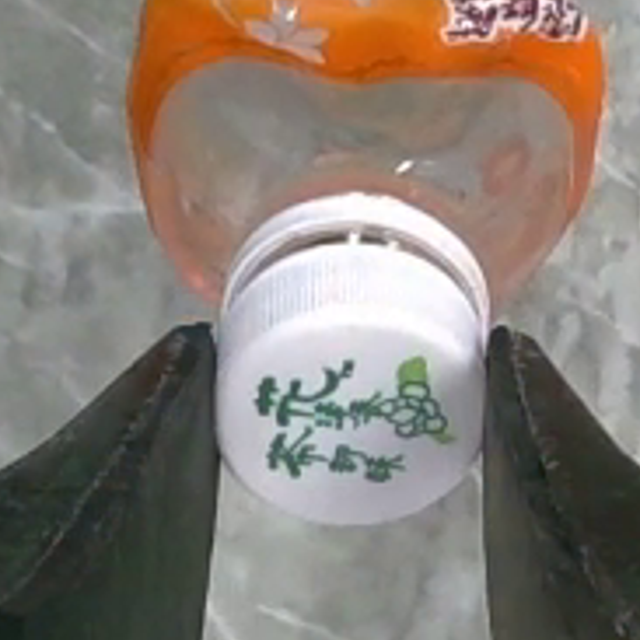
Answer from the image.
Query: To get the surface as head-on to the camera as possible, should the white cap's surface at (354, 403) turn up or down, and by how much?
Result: Turn it up by 32°
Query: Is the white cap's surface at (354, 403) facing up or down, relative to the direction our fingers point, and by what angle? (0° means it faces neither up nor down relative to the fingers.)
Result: Up by 26°
